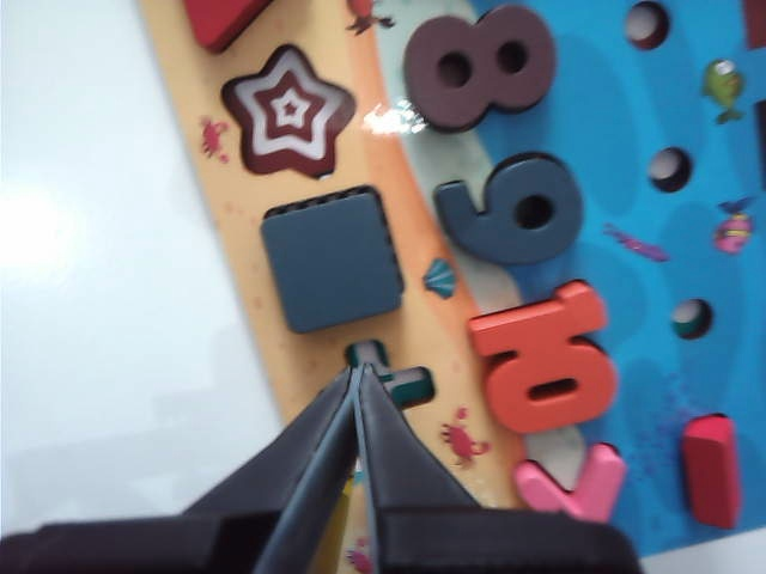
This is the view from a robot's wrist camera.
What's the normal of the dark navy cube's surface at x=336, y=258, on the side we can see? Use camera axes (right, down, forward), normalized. [0.03, 0.22, -0.98]
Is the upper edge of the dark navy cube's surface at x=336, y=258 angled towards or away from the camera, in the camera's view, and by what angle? Towards the camera by 10°
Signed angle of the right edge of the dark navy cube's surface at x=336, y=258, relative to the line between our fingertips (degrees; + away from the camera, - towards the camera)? 1
